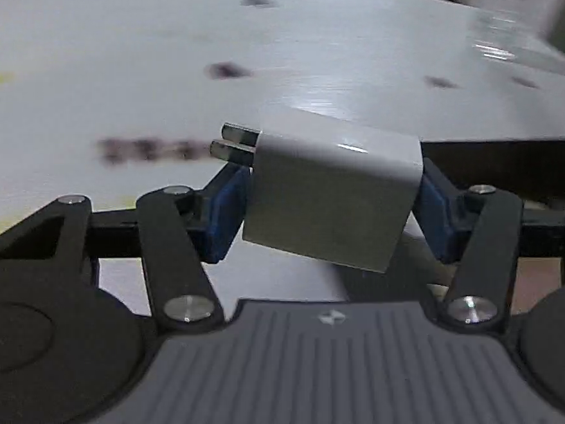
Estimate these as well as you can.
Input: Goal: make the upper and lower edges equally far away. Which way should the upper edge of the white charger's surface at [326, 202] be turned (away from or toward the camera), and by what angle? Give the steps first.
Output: Normal (right, down, forward): (-0.18, 0.55, -0.81)
Result: turn it 33° away from the camera
